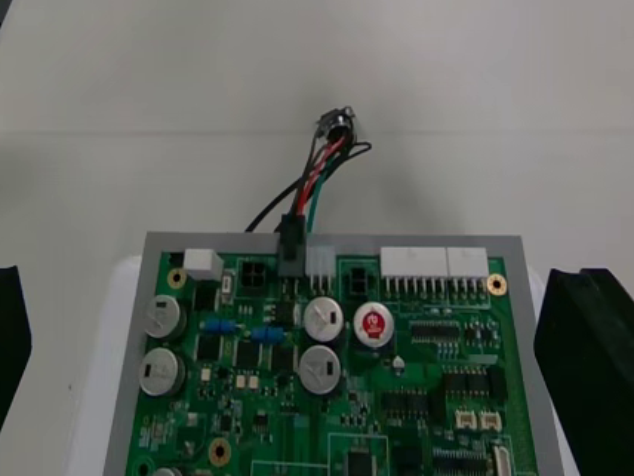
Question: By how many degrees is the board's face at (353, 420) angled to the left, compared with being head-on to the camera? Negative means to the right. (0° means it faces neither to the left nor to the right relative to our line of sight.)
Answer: 2

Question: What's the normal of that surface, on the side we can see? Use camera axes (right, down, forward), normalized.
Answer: (-0.09, -0.21, -0.97)

